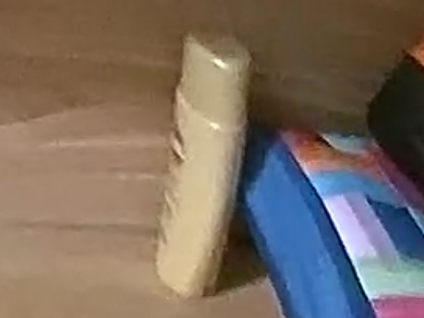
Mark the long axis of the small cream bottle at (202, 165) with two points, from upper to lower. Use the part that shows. (215, 35) and (182, 295)
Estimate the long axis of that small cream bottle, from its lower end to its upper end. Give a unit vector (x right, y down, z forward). (0.15, -0.89, -0.42)
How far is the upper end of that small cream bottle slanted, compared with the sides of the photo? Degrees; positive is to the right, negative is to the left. 7
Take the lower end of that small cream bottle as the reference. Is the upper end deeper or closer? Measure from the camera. Closer
